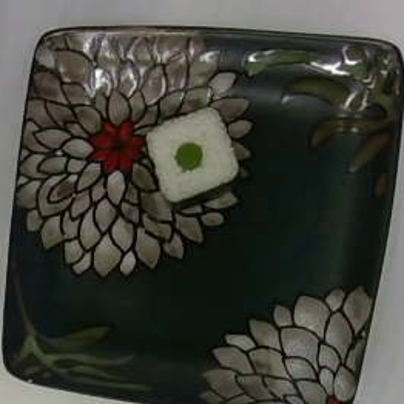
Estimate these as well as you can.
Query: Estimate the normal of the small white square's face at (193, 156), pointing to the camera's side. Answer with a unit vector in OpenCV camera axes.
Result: (-0.07, -0.19, -0.98)
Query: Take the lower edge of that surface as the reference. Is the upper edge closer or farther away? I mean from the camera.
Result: farther away
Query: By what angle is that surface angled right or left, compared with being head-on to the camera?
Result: 5 deg left
